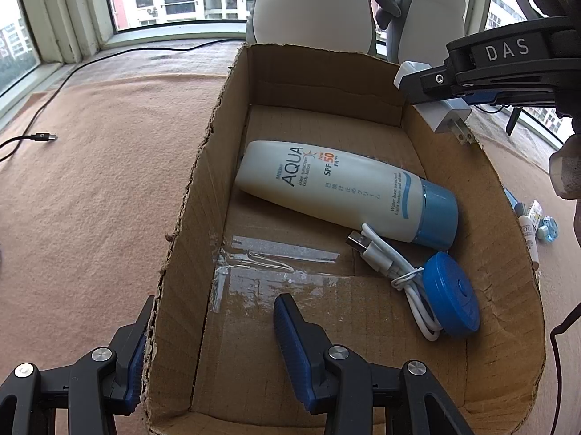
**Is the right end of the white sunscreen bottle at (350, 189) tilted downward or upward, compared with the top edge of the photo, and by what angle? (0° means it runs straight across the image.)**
17 degrees downward

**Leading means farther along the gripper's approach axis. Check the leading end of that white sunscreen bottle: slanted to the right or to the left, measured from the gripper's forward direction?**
To the left

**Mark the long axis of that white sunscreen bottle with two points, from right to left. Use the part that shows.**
(457, 227) and (239, 161)

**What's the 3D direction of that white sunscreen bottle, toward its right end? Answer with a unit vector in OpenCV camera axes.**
[0.96, 0.27, -0.10]

